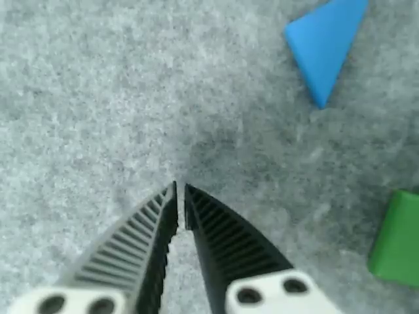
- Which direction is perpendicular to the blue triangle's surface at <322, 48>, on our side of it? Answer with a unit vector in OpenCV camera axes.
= (-0.13, 0.16, -0.98)
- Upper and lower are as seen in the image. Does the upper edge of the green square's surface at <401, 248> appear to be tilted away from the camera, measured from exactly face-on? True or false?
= false
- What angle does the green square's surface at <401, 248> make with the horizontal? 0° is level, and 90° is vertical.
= 14 deg
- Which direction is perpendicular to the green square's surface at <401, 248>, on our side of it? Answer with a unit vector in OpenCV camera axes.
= (-0.38, 0.08, -0.92)
